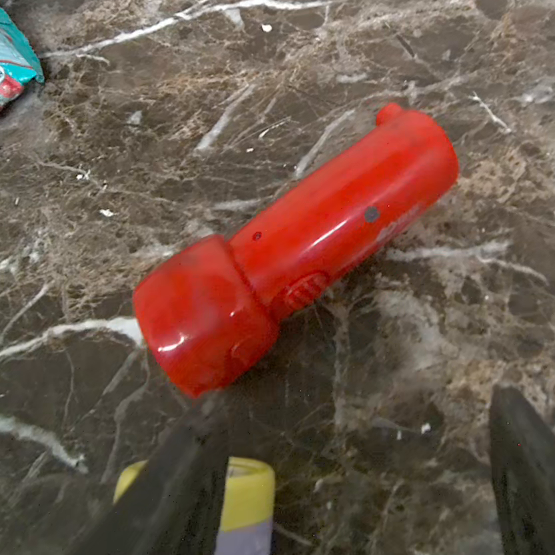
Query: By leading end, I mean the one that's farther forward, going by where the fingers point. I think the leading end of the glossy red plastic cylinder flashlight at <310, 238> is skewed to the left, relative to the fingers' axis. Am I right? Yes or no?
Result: no
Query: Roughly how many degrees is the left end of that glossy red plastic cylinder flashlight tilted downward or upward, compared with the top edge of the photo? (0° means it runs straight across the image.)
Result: down by 40 degrees
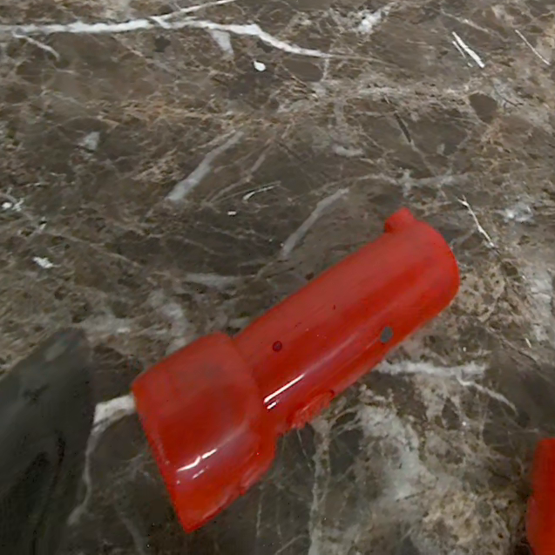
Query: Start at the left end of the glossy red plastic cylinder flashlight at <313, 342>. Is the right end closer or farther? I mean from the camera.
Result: farther
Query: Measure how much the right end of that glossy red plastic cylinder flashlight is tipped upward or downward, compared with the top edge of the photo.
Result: up by 38 degrees
